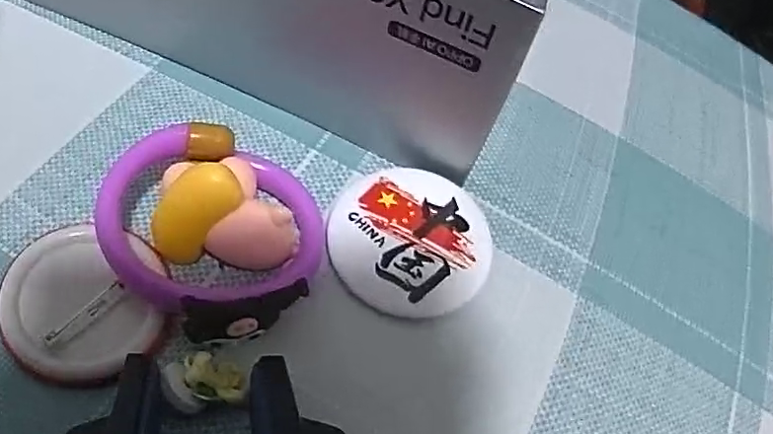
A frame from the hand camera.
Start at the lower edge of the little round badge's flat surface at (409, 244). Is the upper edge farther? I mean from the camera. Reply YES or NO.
YES
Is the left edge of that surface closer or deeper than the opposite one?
Closer
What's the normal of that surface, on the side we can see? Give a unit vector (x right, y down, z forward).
[0.14, -0.52, -0.84]
